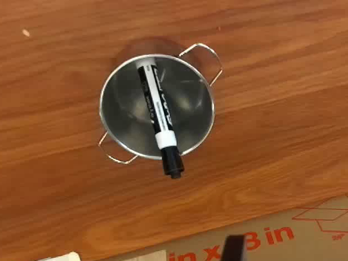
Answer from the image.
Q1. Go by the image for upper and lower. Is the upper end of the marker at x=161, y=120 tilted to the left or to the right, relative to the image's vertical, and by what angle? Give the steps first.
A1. Ends: upper x=145, y=58; lower x=176, y=178
Result: 15° to the left

